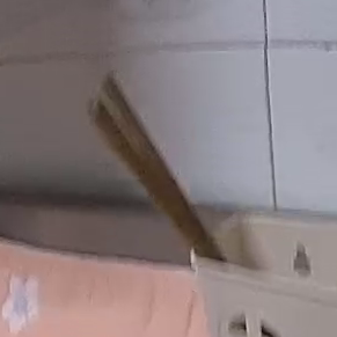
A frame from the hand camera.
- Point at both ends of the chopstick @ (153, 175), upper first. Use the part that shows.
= (91, 88) and (218, 263)
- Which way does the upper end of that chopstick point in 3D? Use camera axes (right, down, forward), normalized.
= (-0.56, -0.77, -0.31)
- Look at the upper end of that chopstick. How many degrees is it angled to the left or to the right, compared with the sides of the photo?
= Left by 36°
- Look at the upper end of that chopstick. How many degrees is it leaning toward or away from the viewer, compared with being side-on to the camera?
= Toward by 18°
